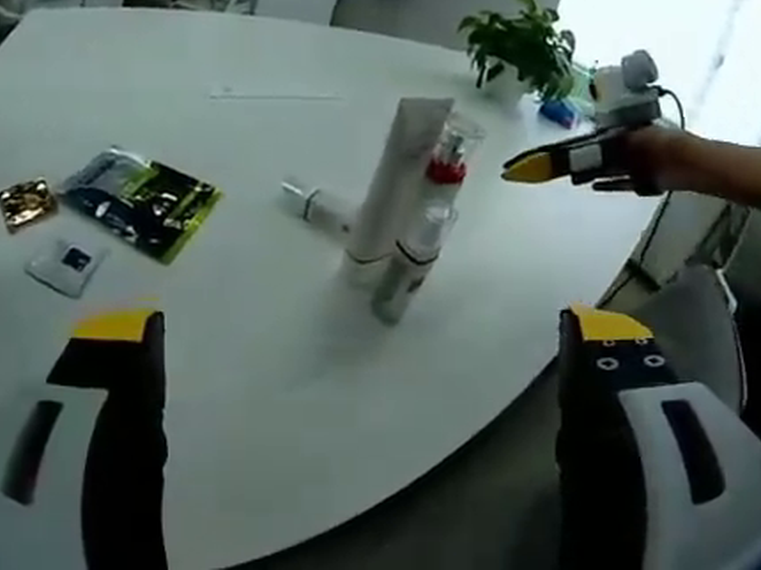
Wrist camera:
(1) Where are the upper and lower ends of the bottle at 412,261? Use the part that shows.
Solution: 444,202 and 379,319
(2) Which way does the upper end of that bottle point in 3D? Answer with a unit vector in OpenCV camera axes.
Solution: (0.35, -0.67, -0.66)
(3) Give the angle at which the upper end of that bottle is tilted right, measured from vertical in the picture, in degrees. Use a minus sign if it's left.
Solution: 29
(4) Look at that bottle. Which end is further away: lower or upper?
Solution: The lower end.
